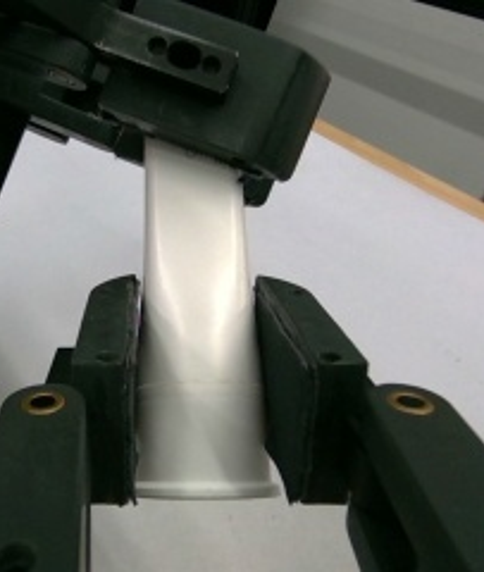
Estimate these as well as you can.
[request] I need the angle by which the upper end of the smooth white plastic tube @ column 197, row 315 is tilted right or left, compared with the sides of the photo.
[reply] 0°.
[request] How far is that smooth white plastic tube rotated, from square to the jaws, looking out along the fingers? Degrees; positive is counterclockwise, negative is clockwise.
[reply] -2
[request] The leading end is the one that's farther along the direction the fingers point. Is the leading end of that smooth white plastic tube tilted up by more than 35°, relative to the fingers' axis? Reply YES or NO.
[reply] YES
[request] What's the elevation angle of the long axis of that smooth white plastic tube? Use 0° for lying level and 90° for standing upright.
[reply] 34°.
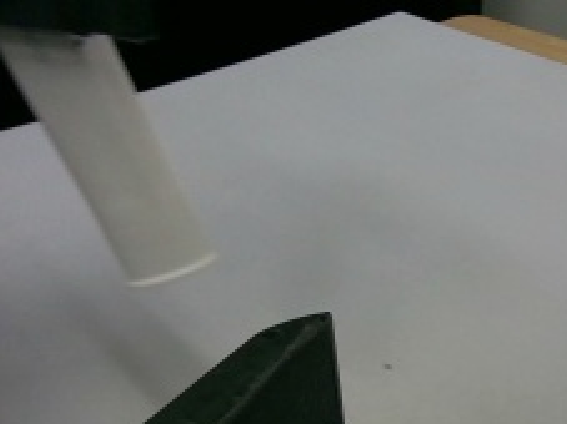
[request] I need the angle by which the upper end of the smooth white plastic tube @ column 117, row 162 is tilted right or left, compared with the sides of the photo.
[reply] 28° left.
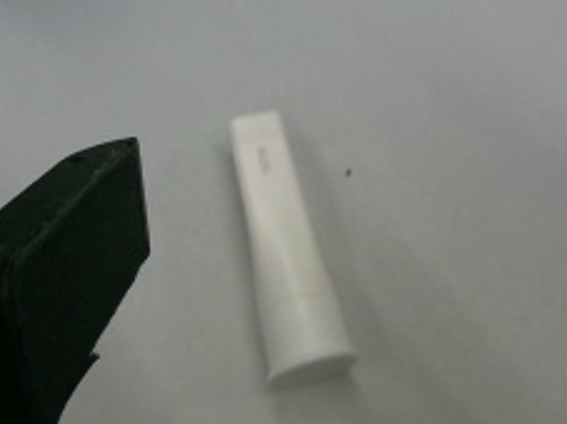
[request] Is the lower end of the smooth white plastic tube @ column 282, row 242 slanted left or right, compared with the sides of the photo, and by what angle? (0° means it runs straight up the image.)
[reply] 13° right.
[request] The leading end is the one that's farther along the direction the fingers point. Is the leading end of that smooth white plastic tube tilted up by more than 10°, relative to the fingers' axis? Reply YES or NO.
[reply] YES
